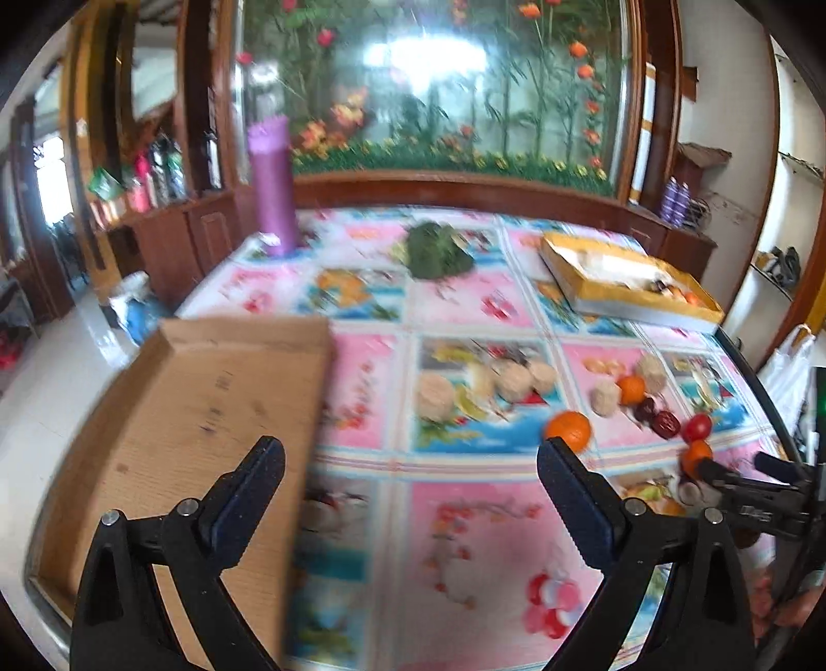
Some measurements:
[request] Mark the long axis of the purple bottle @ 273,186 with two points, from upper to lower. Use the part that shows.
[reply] 268,117 and 283,256
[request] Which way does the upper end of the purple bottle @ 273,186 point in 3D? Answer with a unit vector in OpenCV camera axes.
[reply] x=0.03, y=-0.78, z=-0.62
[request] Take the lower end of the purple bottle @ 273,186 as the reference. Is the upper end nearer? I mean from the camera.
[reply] yep
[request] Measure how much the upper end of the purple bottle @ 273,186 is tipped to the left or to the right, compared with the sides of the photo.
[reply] to the left by 6°
